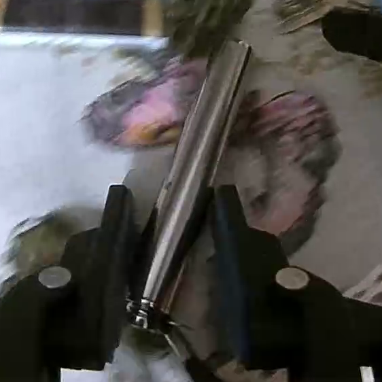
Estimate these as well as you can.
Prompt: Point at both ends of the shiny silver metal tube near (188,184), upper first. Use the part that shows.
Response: (235,39) and (138,326)

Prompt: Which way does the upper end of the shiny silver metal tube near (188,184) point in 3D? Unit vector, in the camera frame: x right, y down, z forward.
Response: (0.29, -0.89, 0.35)

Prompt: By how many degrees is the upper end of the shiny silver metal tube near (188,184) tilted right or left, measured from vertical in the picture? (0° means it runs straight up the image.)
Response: Right by 19 degrees.

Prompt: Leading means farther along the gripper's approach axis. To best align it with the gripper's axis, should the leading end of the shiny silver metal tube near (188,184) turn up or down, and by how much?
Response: Turn it down by 41 degrees.

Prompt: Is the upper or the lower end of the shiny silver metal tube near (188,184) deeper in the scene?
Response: The upper end.

